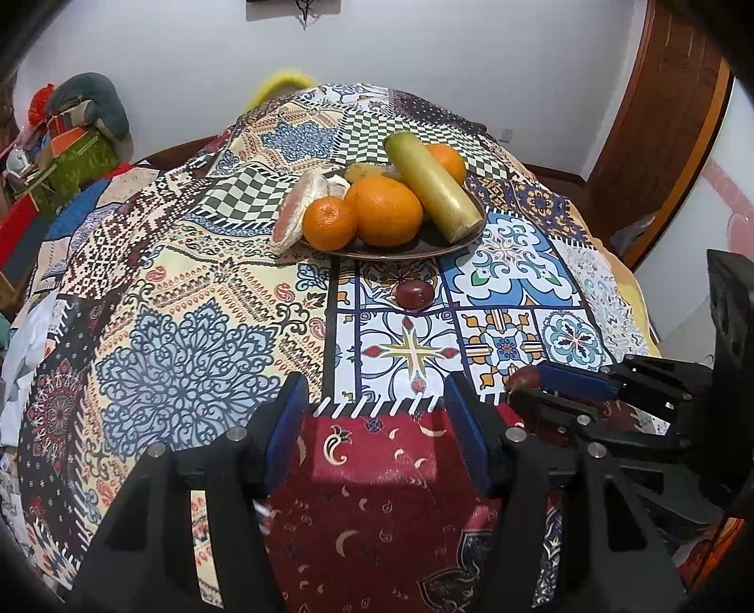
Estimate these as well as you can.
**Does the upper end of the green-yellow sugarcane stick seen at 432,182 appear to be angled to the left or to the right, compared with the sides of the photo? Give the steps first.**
Ends: upper 393,132; lower 467,235
Result: To the left.

